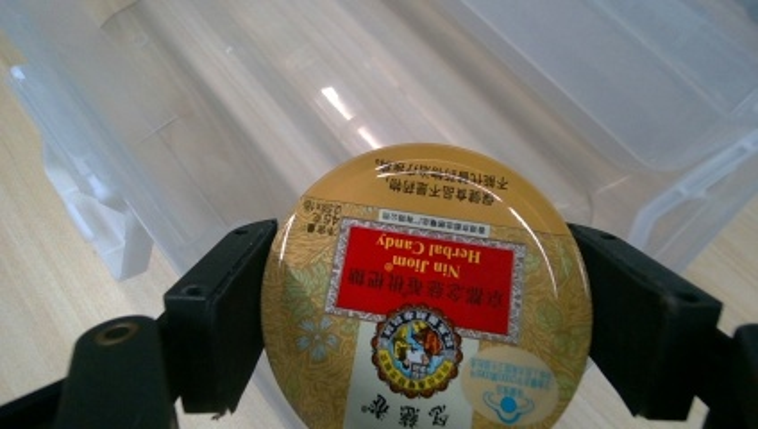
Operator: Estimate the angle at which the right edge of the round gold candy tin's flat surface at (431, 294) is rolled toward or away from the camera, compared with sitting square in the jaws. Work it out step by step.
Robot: Normal (right, down, forward): [-0.04, -0.17, -0.98]
Line between the fingertips: [1.00, 0.01, 0.01]
Result: 3 deg toward the camera
